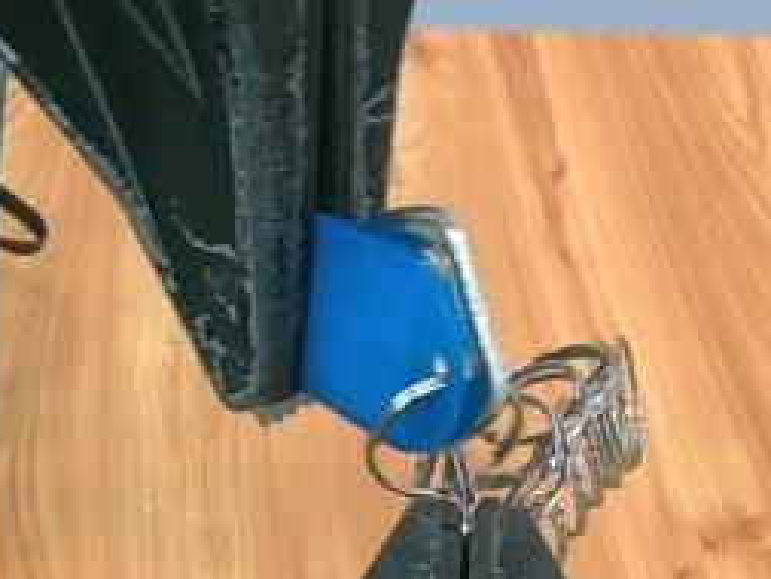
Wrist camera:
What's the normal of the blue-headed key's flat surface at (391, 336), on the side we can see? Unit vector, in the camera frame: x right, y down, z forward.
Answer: (-0.77, 0.14, -0.63)
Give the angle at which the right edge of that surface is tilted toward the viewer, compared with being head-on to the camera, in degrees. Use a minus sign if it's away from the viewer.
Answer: 51
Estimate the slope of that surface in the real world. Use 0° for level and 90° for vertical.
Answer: 74 deg.
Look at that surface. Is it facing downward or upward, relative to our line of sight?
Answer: Down.
